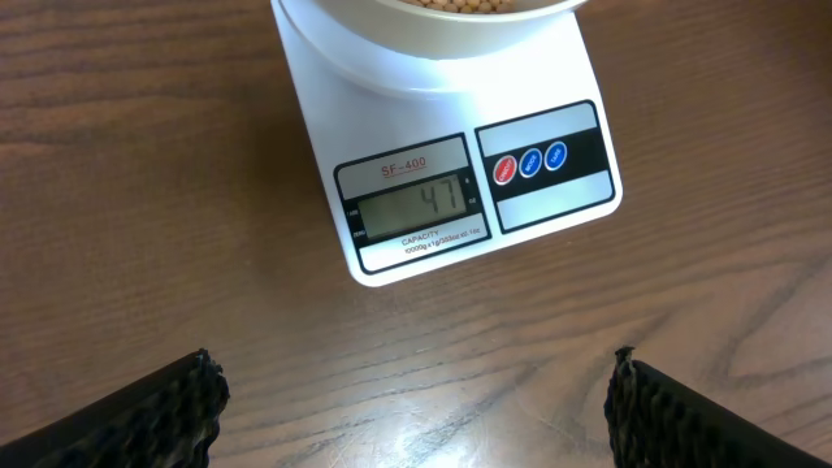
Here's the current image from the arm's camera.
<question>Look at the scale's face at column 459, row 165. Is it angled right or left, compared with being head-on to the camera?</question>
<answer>right</answer>
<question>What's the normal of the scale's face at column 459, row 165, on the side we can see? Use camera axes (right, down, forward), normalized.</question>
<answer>[0.15, 0.03, -0.99]</answer>
